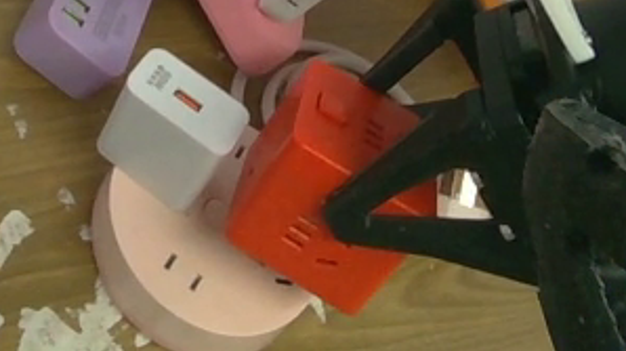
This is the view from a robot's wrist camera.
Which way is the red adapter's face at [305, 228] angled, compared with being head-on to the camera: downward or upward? down
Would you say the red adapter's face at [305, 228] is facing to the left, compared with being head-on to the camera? yep
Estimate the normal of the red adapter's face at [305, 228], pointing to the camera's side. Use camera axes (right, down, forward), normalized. (-0.11, 0.62, -0.77)
